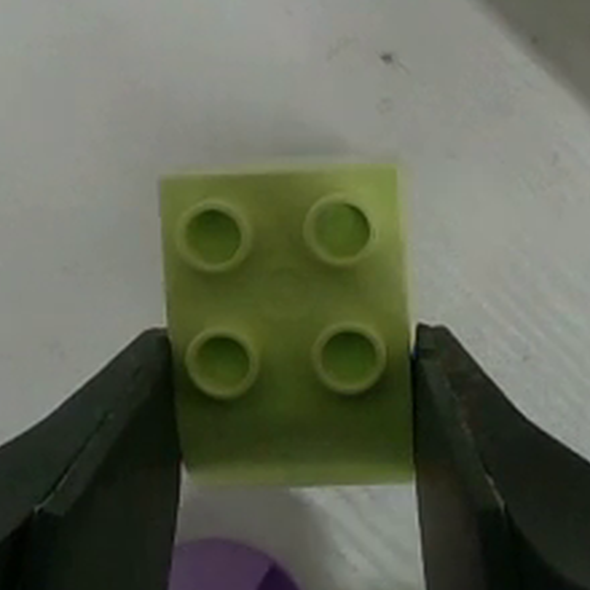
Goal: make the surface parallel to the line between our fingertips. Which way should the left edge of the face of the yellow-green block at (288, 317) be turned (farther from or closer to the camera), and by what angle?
Turn it 4 deg closer to the camera
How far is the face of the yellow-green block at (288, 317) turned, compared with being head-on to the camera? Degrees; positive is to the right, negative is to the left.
-7
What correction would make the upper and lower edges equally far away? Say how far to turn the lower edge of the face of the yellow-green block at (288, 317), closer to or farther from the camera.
Turn it 8 deg closer to the camera
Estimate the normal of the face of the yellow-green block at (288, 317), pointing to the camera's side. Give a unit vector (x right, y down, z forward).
[-0.12, 0.11, -0.99]
